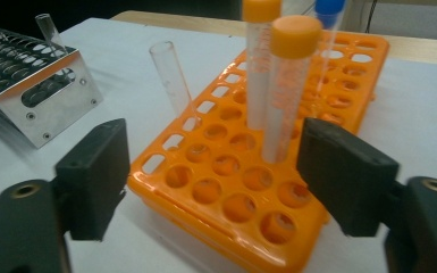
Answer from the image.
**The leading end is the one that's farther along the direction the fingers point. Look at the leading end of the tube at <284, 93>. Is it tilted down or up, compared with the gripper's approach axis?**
down

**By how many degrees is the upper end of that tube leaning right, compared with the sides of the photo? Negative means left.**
10

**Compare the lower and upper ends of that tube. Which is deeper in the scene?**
the lower end

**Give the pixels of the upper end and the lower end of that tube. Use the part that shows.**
<298, 15> and <272, 163>

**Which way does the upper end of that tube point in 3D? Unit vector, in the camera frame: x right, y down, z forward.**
(-0.05, -0.68, -0.73)

